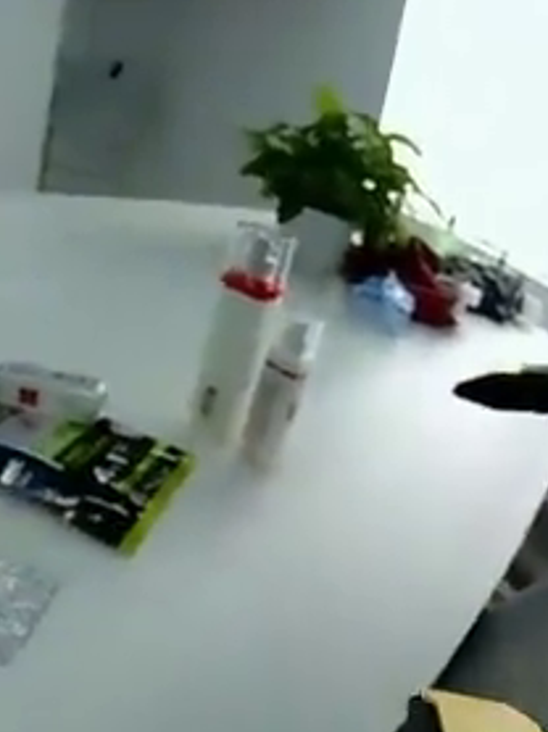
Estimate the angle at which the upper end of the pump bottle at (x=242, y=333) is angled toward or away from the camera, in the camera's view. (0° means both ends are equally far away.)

toward by 15°

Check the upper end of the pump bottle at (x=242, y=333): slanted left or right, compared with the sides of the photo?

right

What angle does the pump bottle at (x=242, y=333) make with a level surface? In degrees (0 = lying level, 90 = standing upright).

85°

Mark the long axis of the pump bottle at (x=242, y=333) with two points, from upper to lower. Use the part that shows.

(x=270, y=224) and (x=209, y=442)

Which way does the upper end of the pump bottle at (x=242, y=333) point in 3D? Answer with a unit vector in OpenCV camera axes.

x=0.30, y=-0.91, z=-0.28

